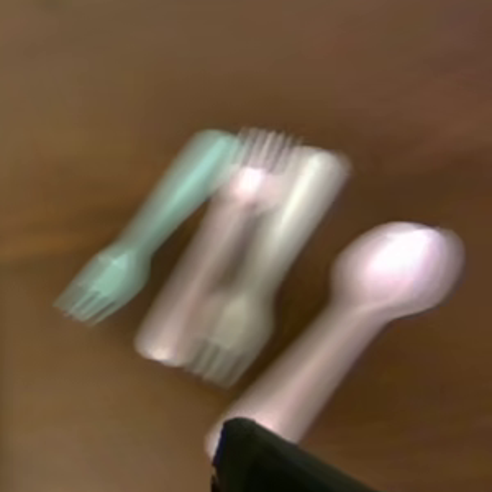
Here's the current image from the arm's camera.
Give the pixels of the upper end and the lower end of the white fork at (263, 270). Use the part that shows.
(327, 151) and (204, 379)
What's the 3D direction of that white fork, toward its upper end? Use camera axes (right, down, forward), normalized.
(0.40, -0.81, 0.43)
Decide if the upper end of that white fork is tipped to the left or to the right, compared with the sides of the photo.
to the right
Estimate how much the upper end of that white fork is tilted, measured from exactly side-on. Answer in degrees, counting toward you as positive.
-25
